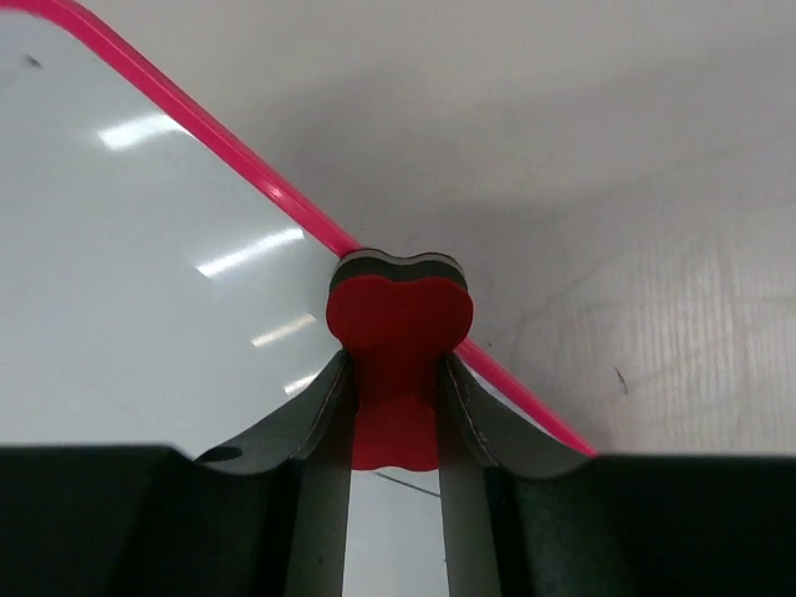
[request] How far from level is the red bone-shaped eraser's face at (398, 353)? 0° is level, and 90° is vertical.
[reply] 34°
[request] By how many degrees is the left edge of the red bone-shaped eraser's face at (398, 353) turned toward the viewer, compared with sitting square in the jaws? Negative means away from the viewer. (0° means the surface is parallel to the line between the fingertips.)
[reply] 3
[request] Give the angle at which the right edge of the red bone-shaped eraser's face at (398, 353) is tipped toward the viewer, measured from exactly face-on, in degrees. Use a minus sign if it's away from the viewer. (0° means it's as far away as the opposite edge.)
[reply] -3
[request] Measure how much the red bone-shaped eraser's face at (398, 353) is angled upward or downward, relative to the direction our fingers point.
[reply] 21° up
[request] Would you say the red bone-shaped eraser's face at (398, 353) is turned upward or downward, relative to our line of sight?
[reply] Down
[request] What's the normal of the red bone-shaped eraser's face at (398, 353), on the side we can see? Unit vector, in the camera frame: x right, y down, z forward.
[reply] (0.04, 0.48, -0.88)
